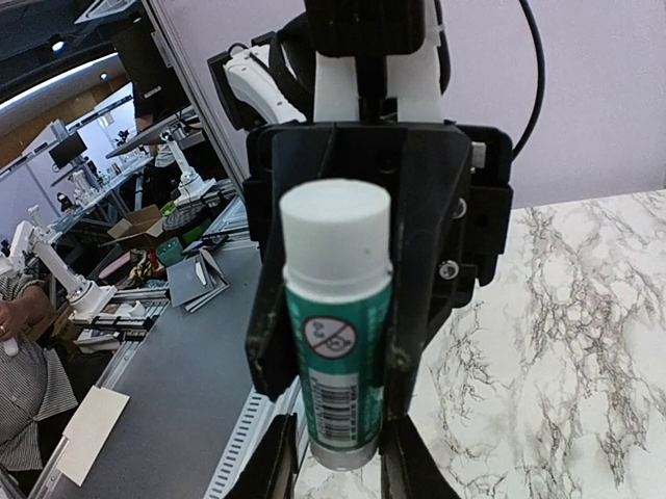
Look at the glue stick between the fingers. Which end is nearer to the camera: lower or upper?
upper
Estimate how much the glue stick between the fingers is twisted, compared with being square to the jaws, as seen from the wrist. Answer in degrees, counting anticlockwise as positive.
2
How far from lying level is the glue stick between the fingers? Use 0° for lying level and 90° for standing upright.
71 degrees
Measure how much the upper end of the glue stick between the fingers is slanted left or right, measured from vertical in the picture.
1 degree left
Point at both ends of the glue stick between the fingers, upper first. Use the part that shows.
(337, 179) and (344, 470)
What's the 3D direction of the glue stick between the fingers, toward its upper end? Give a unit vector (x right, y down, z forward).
(-0.04, -0.89, -0.45)
